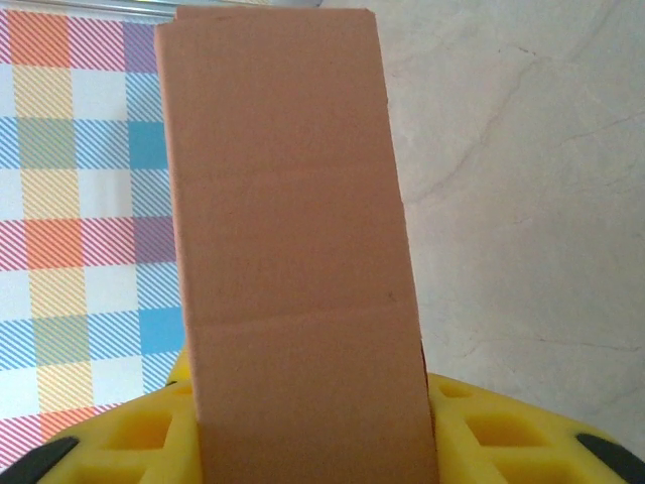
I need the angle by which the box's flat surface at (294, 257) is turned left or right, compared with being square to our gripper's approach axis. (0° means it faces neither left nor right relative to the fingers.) 5° right
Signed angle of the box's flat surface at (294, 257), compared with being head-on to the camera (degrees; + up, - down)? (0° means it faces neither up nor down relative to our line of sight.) 1
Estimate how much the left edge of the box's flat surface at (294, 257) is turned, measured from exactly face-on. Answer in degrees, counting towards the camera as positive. 1
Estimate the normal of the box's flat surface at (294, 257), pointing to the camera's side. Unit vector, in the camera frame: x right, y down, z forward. (0.08, -0.05, -1.00)
